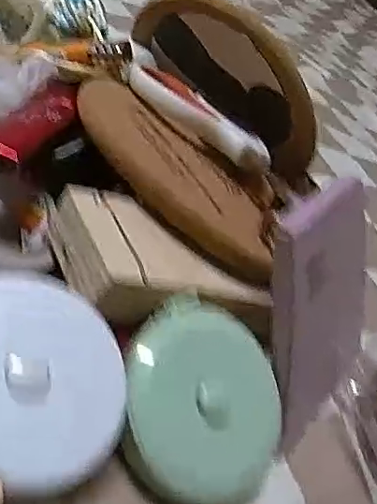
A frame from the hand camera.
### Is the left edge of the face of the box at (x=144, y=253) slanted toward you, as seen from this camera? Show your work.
Normal (right, down, forward): (0.55, -0.67, -0.51)
Result: yes

